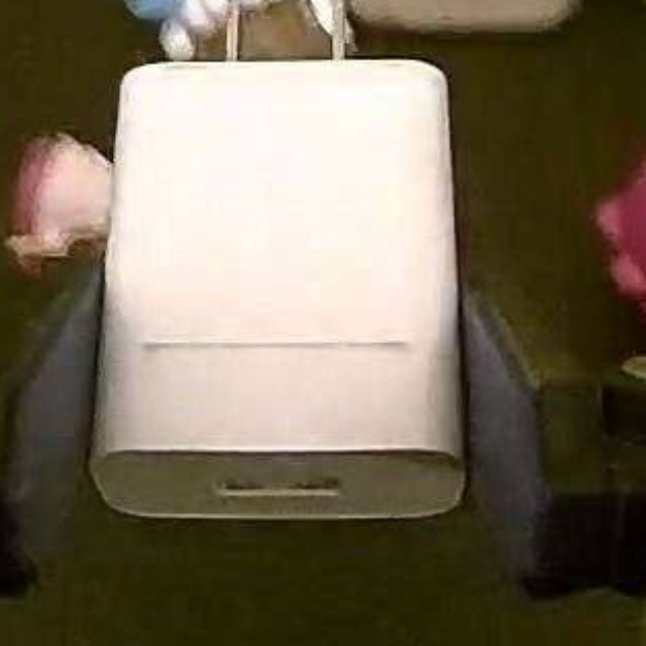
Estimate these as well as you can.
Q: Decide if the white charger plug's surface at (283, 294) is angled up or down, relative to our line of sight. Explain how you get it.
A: Normal (right, down, forward): (-0.07, -0.45, -0.89)
Result: up
